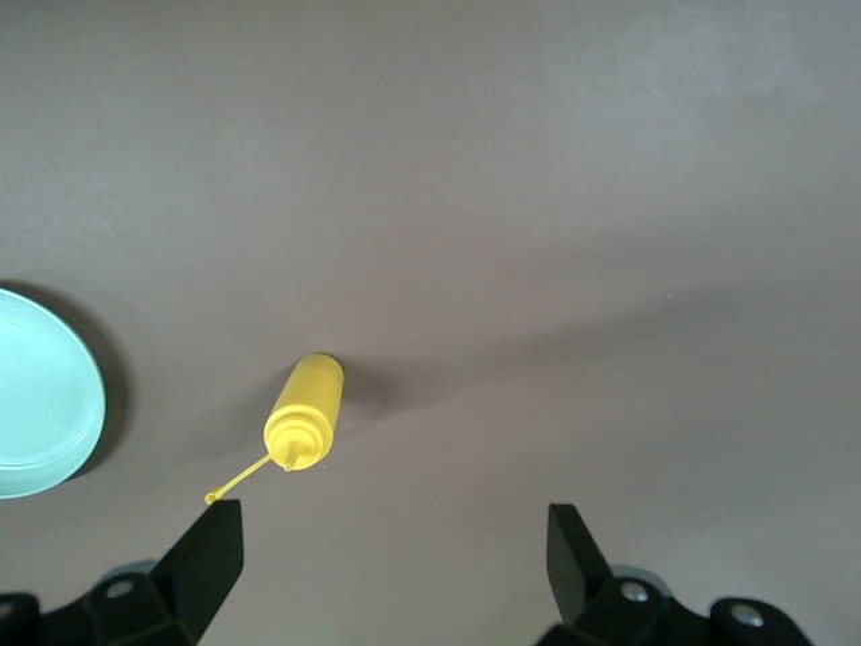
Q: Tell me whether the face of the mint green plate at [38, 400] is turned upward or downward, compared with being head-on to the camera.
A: downward
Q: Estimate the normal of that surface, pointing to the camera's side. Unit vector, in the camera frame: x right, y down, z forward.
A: [0.04, 0.21, -0.98]
